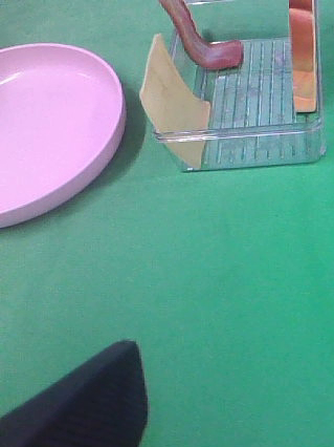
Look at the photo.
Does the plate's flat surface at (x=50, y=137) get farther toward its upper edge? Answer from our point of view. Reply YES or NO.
YES
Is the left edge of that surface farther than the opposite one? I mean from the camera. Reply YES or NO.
YES
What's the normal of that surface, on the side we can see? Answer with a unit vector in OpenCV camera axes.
[-0.32, -0.56, -0.76]
